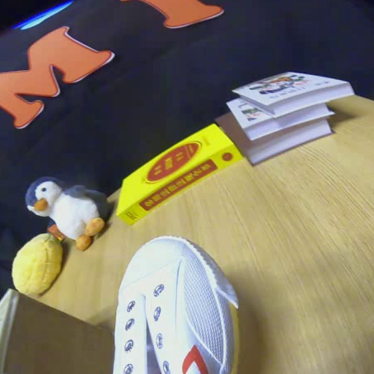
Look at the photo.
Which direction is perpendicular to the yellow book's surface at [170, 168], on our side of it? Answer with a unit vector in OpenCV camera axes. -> x=-0.58, y=-0.69, z=-0.44
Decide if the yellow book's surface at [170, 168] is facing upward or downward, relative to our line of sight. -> Upward
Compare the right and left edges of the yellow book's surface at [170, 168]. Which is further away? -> The left edge
